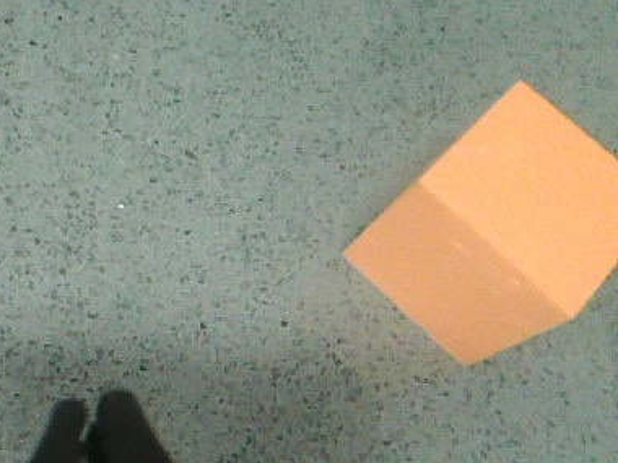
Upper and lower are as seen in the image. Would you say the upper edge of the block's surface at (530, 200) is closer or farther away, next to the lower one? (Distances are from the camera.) farther away
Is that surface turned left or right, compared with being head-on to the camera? right
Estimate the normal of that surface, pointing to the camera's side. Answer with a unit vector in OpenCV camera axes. x=0.35, y=-0.40, z=-0.85
